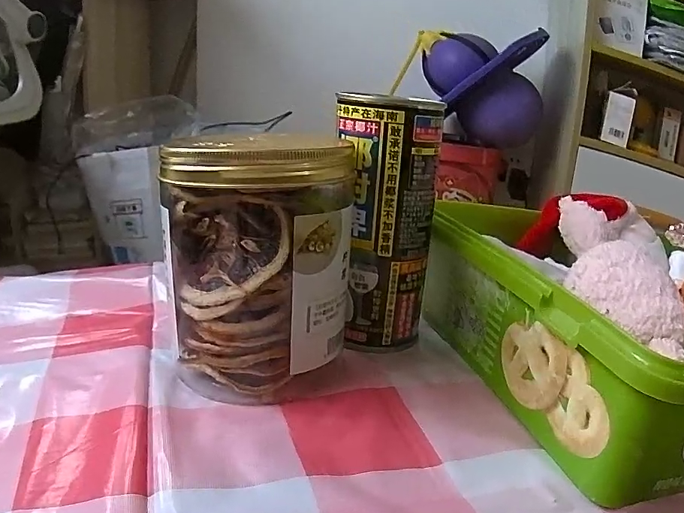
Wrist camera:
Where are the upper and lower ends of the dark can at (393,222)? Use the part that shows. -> (394,94) and (389,351)
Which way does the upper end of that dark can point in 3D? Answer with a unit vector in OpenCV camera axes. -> [-0.01, -0.95, -0.31]
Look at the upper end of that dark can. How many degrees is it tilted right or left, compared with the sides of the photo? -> 1° right
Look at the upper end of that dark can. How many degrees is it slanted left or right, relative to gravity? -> 5° left
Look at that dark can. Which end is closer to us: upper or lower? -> the upper end
